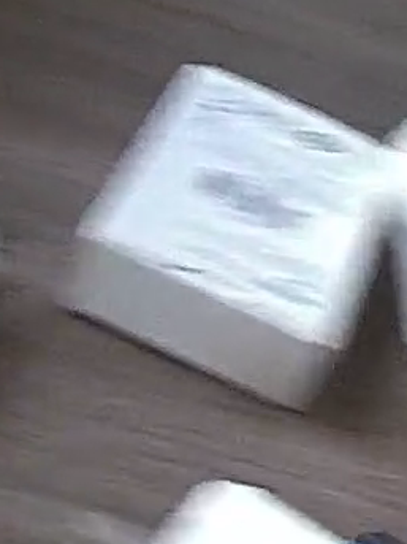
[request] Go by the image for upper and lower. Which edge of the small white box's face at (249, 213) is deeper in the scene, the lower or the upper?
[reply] upper
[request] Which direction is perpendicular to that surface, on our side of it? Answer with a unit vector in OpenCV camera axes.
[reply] [0.27, -0.66, -0.70]
